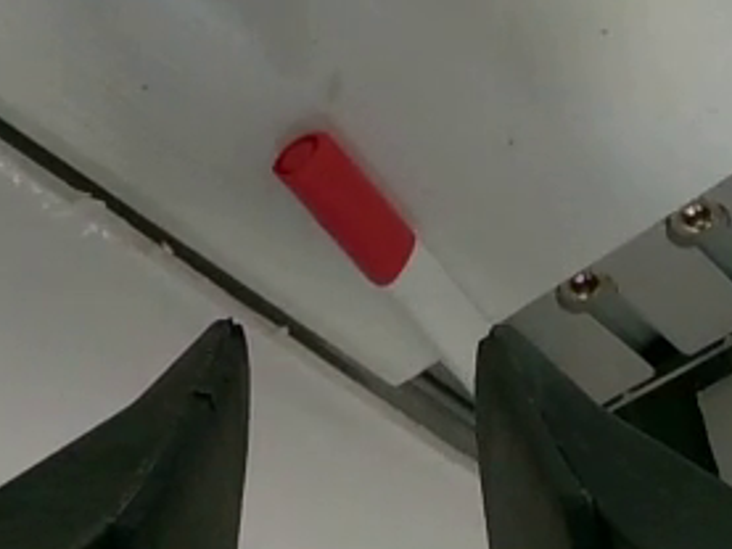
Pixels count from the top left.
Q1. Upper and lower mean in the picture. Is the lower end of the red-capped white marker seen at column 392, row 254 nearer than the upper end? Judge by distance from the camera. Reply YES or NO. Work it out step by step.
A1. Ends: lower column 492, row 371; upper column 294, row 139
Axis, upper to lower (right, down, forward): [0.50, 0.56, 0.67]
Result: NO

